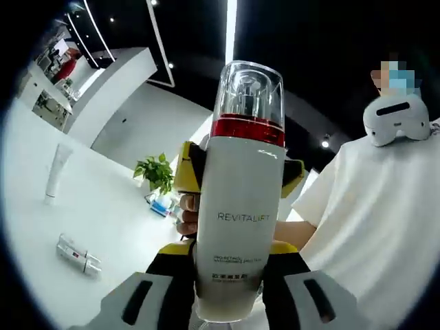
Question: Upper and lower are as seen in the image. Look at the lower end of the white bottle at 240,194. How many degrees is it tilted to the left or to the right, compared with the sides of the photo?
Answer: 6 degrees left.

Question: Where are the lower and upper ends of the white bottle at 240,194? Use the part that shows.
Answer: 221,323 and 249,62

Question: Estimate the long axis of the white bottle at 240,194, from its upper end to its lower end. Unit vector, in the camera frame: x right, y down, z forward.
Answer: x=-0.10, y=0.99, z=-0.03

